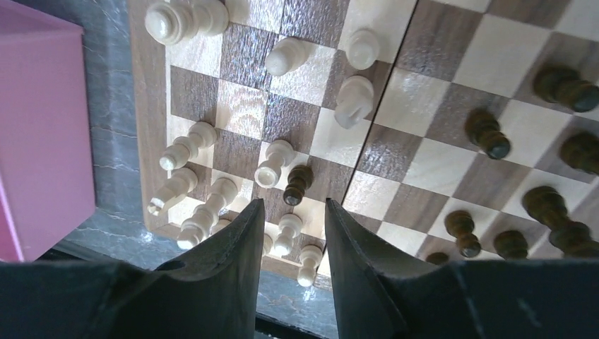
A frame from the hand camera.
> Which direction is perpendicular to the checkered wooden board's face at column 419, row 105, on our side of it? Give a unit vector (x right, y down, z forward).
[-0.20, 0.49, -0.85]
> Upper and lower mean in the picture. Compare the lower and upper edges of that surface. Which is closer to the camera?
Upper
